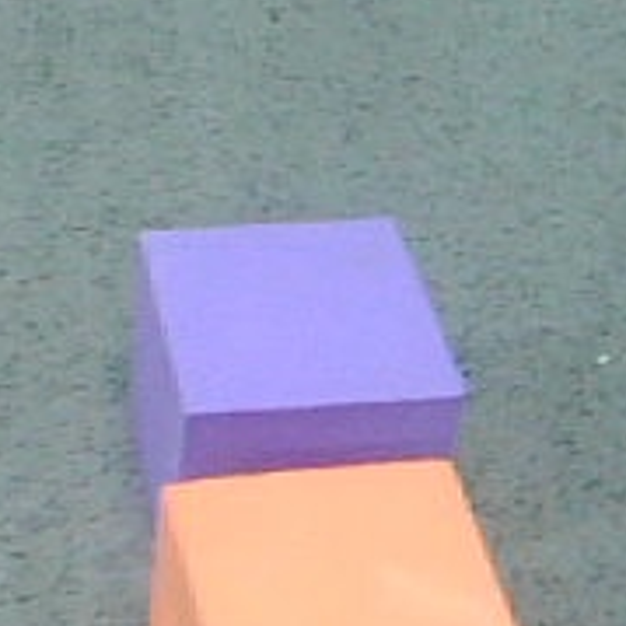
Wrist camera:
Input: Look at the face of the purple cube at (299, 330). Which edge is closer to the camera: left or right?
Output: The left edge
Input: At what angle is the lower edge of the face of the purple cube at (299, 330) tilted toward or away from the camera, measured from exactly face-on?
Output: Toward the camera by 48 deg
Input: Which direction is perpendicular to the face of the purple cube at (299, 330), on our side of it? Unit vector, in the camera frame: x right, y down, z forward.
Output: (0.10, -0.74, -0.66)
